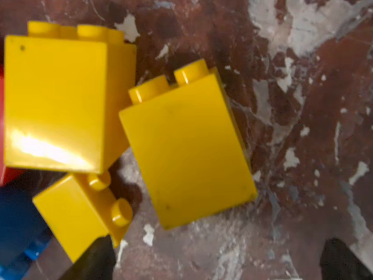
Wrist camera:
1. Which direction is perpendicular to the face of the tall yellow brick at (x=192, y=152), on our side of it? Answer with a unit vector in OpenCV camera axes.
[-0.13, 0.28, -0.95]
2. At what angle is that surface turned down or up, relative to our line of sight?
Down by 18°
